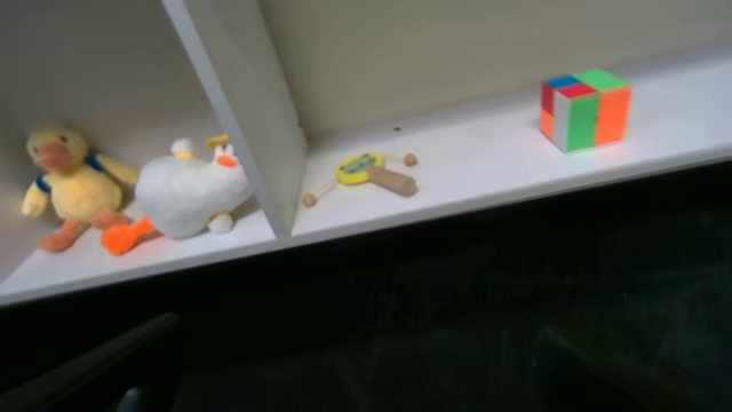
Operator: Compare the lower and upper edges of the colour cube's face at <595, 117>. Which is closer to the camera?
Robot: Upper
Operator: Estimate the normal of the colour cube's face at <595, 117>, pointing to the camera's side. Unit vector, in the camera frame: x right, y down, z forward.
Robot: (0.03, 0.59, -0.81)
